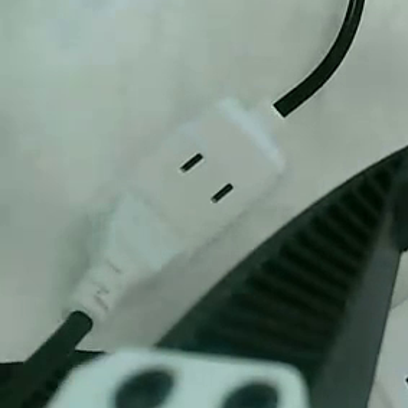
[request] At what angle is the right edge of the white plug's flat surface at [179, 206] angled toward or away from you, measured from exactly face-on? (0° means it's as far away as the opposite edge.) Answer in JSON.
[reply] {"direction": "toward", "degrees": 27}
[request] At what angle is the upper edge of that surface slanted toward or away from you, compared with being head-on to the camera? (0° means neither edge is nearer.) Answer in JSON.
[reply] {"direction": "away", "degrees": 6}
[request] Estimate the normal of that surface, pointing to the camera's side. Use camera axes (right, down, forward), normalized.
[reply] (-0.43, -0.09, -0.90)
